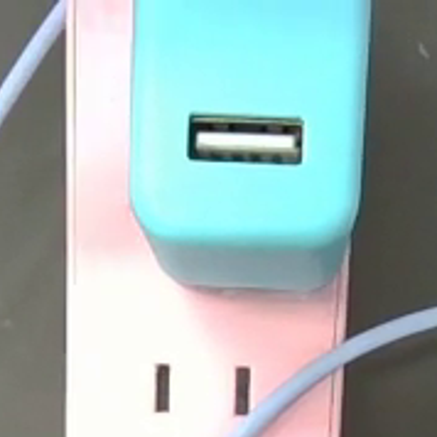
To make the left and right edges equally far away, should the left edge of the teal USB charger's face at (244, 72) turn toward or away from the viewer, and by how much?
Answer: turn it toward the viewer by 1°
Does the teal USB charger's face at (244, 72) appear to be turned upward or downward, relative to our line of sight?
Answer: up
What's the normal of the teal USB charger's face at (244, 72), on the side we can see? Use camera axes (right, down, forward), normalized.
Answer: (-0.05, -0.13, -0.99)
